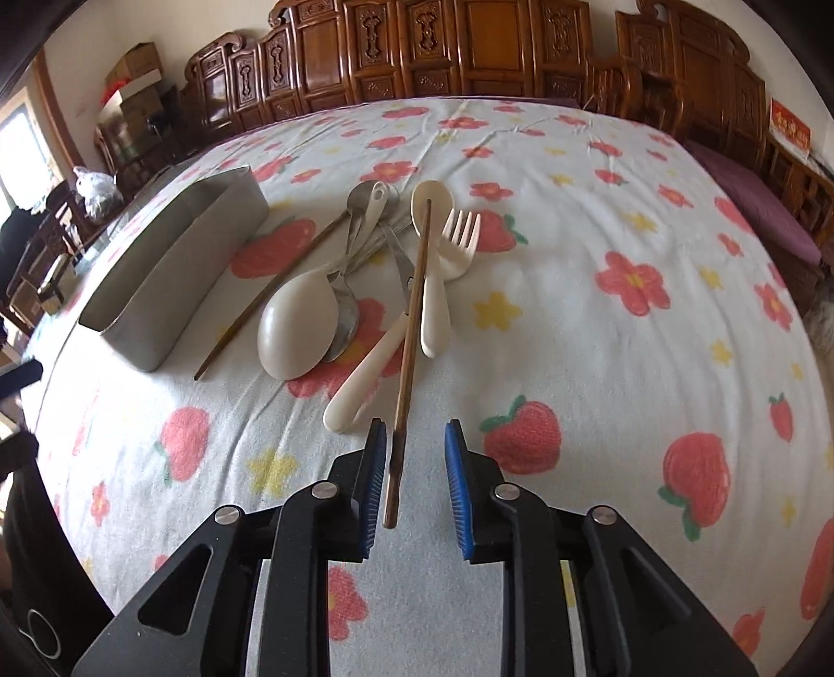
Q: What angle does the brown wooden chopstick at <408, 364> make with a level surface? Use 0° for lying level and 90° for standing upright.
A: 3°
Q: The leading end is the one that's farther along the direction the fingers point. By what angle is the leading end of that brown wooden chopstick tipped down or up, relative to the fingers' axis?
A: up by 45°
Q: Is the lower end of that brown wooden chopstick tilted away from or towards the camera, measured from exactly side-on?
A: towards the camera
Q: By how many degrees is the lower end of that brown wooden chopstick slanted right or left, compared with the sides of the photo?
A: left by 7°
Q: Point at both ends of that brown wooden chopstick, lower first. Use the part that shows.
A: <388, 528> and <429, 200>
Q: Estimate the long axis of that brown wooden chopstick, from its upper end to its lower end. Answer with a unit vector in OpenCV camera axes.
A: [-0.10, 0.84, -0.53]
